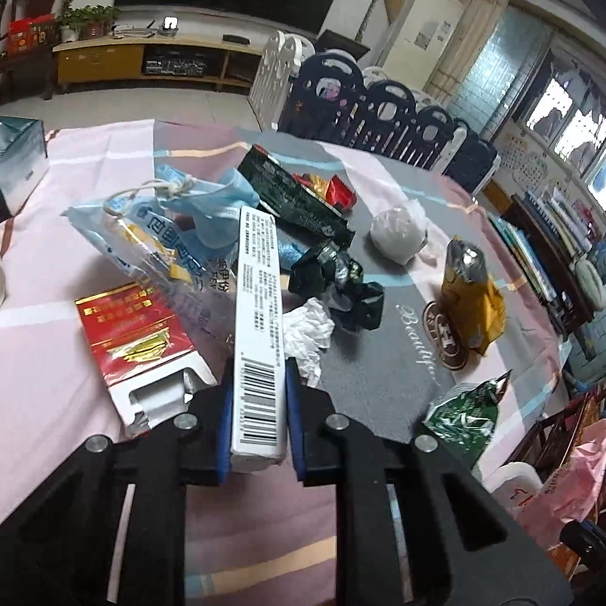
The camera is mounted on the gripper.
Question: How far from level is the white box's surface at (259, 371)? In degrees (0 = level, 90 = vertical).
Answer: 10°.

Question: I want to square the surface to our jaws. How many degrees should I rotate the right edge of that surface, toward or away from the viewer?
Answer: Turn it toward the viewer by 24°.

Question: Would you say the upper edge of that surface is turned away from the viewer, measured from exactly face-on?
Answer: Yep.

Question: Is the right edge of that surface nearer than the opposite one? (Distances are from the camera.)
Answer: Nope.

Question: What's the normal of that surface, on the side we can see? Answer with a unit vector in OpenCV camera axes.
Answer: [0.52, -0.56, -0.65]

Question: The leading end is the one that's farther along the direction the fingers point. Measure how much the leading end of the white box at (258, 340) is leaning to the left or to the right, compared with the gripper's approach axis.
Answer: To the right by 1°.

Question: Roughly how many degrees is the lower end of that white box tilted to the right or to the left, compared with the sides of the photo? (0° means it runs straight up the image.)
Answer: To the left by 1°.

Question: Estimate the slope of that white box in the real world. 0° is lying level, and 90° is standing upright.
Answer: 4°.

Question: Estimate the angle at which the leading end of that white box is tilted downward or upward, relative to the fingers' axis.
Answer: Upward by 35°.

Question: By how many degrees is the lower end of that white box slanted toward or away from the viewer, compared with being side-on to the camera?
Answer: Toward the viewer by 38°.

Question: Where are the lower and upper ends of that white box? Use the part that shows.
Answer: (257, 472) and (260, 207)

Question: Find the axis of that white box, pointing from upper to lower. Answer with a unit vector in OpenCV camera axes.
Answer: [0.08, 0.79, -0.61]

